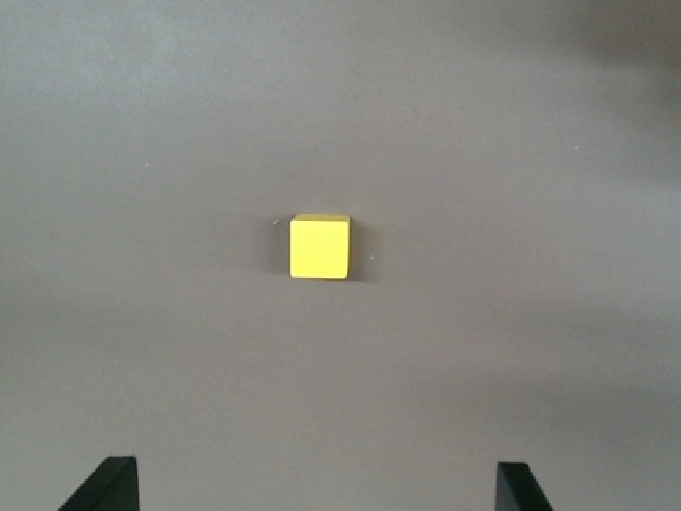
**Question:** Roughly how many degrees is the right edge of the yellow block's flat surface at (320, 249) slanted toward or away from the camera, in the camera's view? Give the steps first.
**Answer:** Normal (right, down, forward): x=-0.06, y=0.16, z=-0.98
Result: 6 degrees toward the camera

